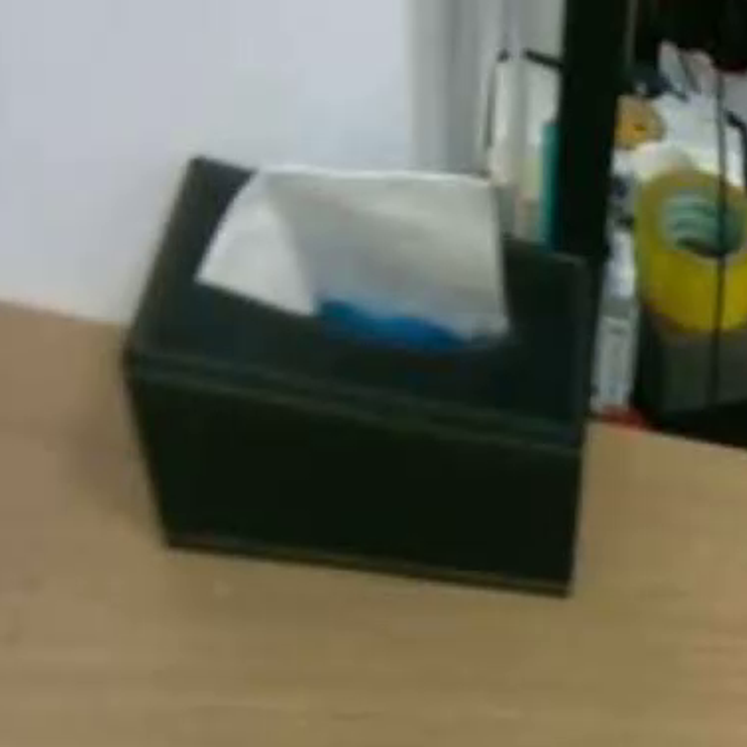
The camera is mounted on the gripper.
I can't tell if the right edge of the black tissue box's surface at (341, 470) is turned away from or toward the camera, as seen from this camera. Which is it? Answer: Toward
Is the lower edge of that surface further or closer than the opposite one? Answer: Further
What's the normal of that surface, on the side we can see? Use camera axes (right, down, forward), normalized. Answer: [-0.16, 0.64, -0.76]
